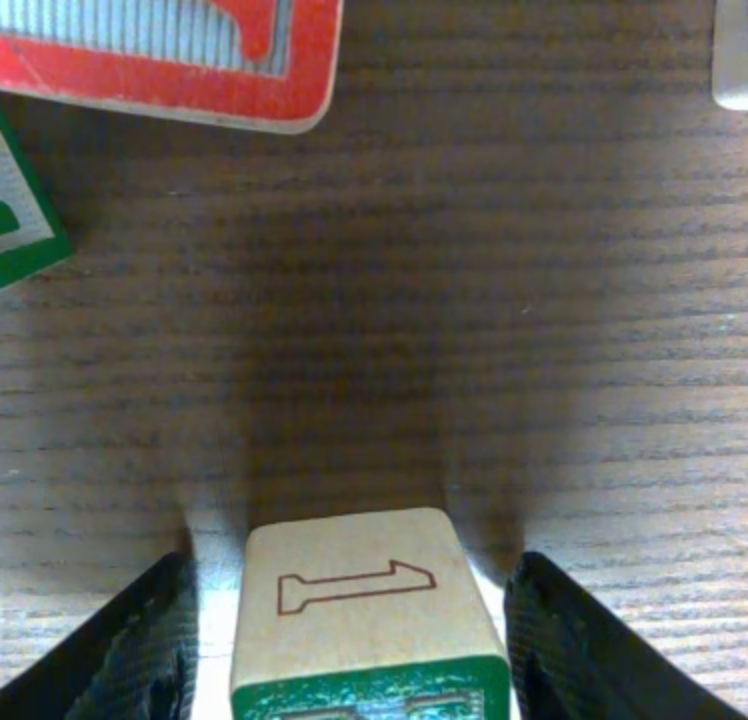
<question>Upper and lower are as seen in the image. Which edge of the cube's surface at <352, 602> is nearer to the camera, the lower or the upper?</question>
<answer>lower</answer>
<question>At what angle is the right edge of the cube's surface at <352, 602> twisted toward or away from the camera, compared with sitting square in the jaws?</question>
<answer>toward by 5 degrees</answer>
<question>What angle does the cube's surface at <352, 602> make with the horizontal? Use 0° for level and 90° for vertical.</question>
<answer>90 degrees</answer>
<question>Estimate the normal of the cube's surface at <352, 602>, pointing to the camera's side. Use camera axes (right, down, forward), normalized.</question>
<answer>(-0.07, -0.95, -0.32)</answer>
